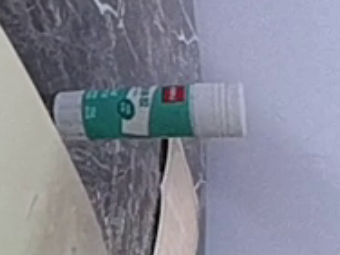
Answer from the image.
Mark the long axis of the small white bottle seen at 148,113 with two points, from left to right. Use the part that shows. 53,115 and 244,112
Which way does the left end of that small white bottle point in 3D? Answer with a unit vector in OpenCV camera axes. (-0.98, 0.02, 0.20)
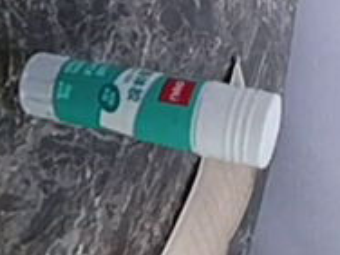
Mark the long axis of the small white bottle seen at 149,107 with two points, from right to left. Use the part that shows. 277,133 and 20,82
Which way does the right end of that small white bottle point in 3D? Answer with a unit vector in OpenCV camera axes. (0.92, 0.19, -0.34)
